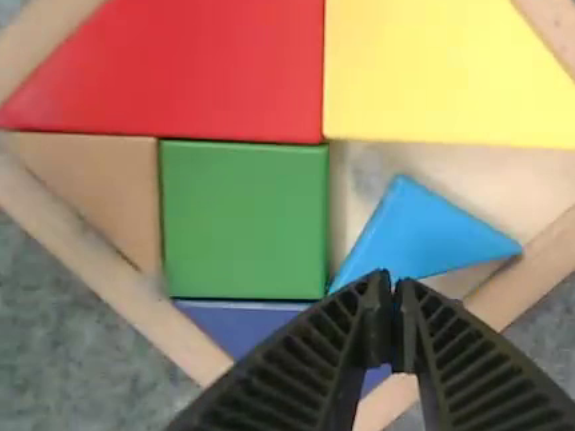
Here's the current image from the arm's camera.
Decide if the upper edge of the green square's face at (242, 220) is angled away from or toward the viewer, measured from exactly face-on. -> toward
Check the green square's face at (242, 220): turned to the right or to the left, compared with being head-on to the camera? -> left
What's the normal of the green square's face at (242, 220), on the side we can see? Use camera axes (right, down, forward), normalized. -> [-0.16, 0.23, -0.96]
